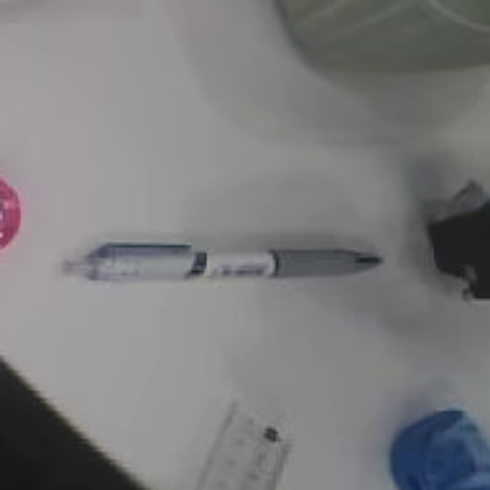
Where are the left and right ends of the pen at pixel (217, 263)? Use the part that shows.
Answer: (67, 262) and (381, 264)
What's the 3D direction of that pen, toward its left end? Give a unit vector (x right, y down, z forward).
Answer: x=-0.83, y=0.01, z=-0.55
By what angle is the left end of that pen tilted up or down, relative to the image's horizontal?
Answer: 0°
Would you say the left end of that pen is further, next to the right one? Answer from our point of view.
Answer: No
